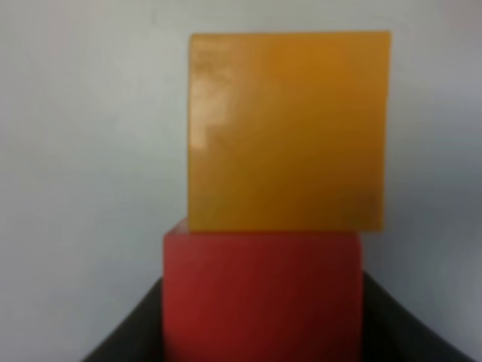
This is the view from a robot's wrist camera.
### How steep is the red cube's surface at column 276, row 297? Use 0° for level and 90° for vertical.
1°

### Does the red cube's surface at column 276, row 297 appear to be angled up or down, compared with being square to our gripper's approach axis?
up

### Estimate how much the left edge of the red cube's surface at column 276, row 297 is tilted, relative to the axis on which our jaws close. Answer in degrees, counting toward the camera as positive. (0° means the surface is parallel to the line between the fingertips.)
-2

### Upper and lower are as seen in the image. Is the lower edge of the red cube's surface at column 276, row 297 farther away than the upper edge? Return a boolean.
true

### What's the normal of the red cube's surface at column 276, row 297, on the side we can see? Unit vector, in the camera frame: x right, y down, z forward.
[0.00, 0.07, -1.00]

